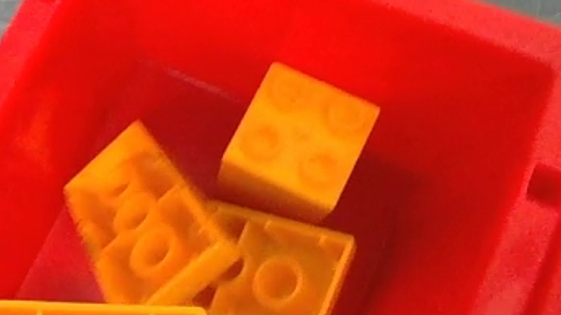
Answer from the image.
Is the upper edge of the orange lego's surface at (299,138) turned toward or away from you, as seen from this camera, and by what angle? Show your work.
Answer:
Normal (right, down, forward): [0.14, -0.24, -0.96]
Result: away from me by 16°
